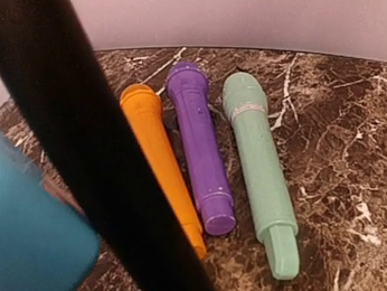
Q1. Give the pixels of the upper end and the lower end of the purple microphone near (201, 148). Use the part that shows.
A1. (181, 62) and (222, 235)

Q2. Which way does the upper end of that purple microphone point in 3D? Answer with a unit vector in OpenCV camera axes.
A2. [-0.14, -0.66, 0.74]

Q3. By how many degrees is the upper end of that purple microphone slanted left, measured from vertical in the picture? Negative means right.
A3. 13

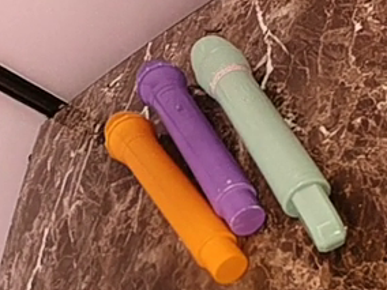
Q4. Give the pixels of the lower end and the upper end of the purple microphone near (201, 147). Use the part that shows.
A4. (252, 233) and (147, 62)

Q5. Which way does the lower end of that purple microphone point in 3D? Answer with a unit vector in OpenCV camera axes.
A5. [0.33, 0.55, -0.77]

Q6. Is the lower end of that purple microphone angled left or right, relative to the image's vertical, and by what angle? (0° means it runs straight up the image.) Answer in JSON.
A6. {"direction": "right", "degrees": 32}

